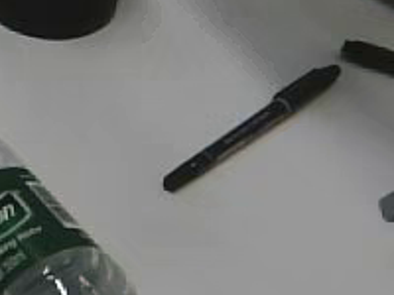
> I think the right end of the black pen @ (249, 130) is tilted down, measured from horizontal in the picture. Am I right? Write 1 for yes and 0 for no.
0
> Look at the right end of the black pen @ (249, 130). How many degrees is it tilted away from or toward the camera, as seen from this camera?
46° away.
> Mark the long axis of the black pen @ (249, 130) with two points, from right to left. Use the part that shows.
(338, 66) and (165, 189)
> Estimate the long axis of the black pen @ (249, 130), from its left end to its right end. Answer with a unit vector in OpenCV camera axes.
(0.58, -0.44, 0.69)
